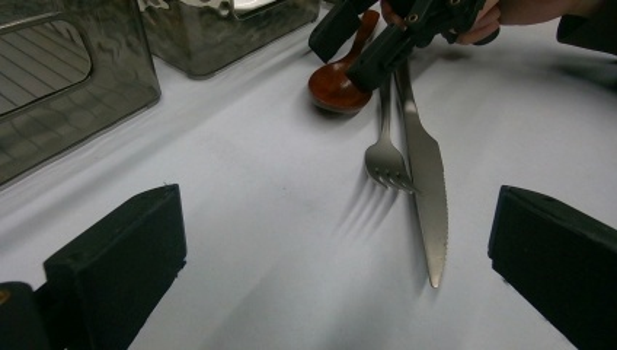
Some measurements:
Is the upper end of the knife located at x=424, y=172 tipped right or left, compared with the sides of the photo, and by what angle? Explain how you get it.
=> Ends: upper x=400, y=61; lower x=448, y=287
Result: 12 degrees left.
